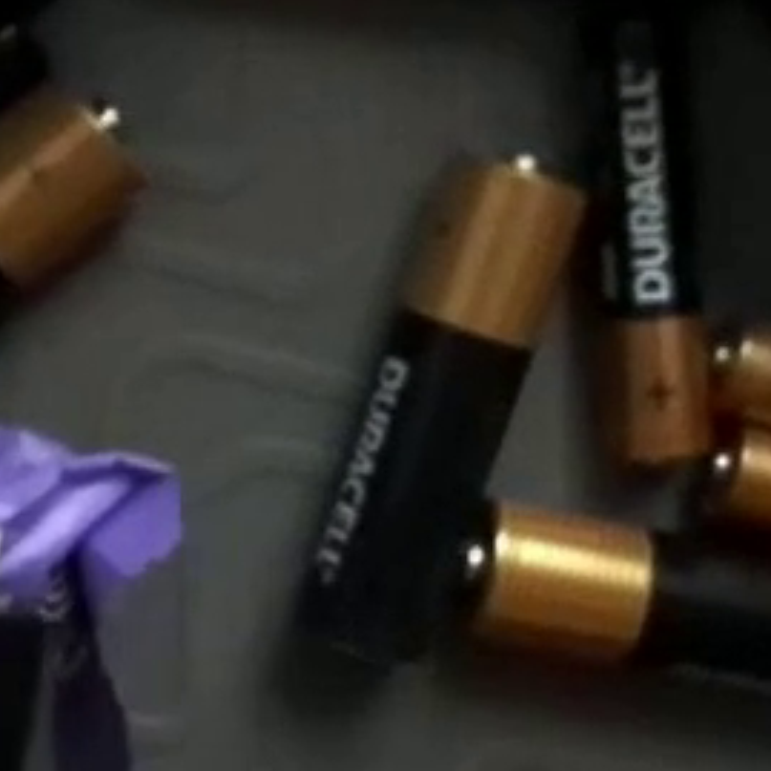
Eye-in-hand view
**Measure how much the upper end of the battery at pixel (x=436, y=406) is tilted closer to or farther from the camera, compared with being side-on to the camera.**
5° closer

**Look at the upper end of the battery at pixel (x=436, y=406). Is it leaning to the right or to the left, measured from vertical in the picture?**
right

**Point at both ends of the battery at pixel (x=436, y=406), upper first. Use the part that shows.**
(x=531, y=157) and (x=342, y=653)

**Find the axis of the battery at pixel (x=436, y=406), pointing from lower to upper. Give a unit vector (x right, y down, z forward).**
x=0.35, y=-0.93, z=-0.09

